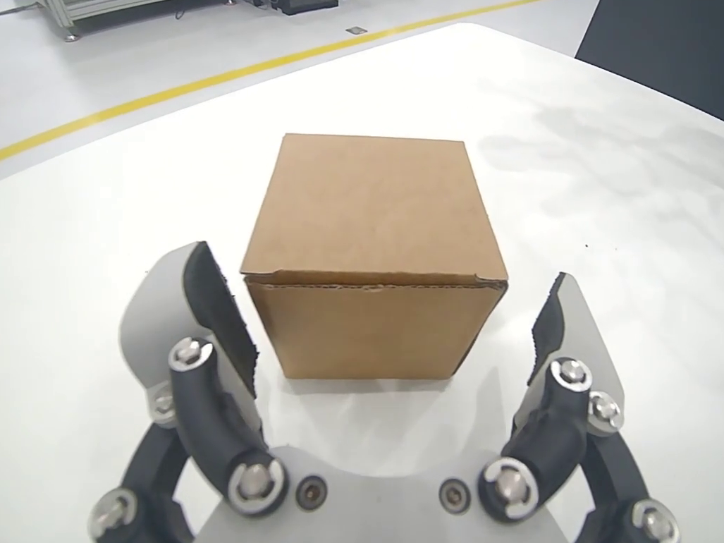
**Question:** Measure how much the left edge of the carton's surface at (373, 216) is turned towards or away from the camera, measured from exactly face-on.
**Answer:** Towards by 4°.

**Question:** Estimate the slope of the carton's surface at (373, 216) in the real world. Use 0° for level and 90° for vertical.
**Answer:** 0°.

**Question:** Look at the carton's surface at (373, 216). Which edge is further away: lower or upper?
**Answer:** Upper.

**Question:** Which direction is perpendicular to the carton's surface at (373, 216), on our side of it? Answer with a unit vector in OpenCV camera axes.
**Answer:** [0.02, -0.61, -0.79]

